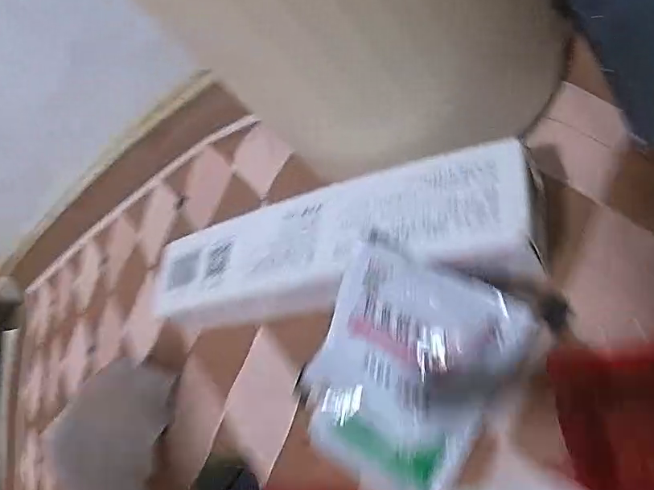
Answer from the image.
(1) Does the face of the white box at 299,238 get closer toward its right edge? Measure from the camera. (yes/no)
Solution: yes
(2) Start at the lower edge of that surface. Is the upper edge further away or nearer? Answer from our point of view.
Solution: further away
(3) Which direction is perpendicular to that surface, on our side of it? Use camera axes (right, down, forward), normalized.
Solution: (-0.60, -0.40, -0.69)
